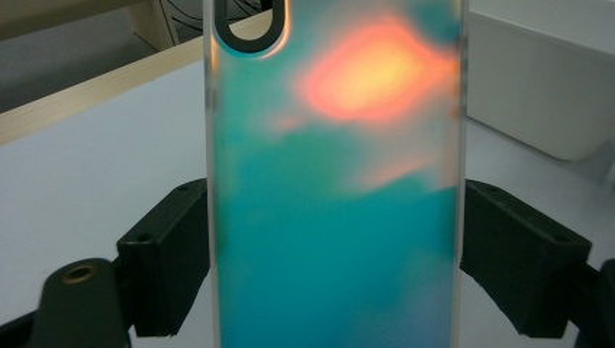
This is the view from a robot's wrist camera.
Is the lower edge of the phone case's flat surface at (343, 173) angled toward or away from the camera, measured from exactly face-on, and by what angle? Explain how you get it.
Normal (right, down, forward): [0.00, 0.07, -1.00]
Result: away from the camera by 4°
